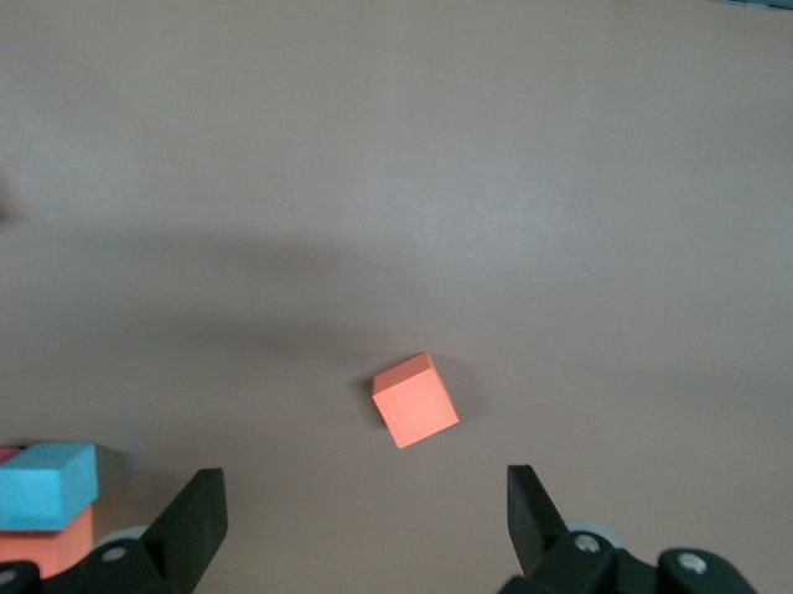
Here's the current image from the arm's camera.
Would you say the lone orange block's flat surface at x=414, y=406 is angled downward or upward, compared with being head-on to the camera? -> downward
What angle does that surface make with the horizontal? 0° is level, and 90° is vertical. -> 2 degrees
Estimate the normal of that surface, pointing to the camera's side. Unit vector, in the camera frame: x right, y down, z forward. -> [0.02, 0.11, -0.99]
